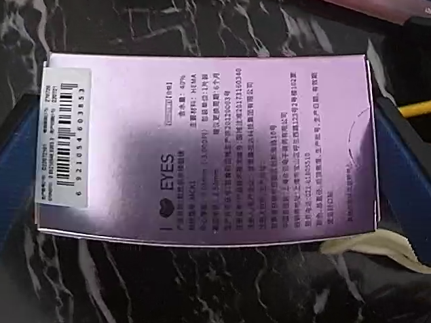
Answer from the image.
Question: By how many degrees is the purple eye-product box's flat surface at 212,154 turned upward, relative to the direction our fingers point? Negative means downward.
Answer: 40

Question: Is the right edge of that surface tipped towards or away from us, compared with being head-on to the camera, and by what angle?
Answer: Away from us by 2°

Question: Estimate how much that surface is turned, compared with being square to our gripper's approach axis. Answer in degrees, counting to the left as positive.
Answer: 0

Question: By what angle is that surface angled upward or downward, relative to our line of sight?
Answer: Upward by 1°

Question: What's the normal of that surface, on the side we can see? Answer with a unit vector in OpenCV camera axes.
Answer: [0.04, -0.01, -1.00]

